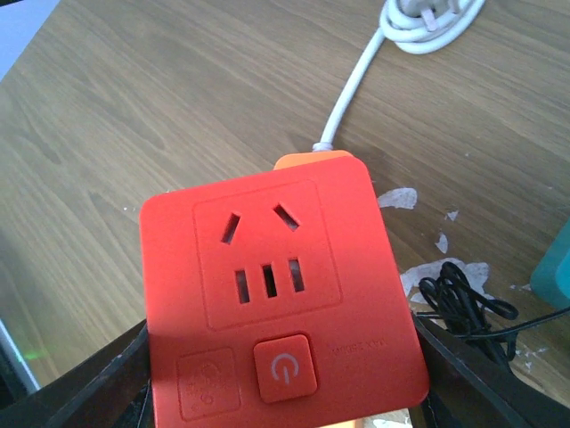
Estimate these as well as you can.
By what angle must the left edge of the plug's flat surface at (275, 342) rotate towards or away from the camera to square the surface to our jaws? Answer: Turn it towards the camera by 3°
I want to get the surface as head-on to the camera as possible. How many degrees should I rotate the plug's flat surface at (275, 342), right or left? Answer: Turn it right by 5°
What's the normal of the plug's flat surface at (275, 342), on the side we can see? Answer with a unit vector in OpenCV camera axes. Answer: (-0.06, -0.29, -0.95)
